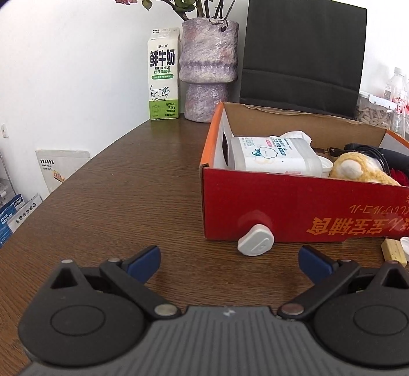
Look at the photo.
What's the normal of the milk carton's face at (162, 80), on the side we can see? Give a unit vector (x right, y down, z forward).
x=0.02, y=0.54, z=-0.84

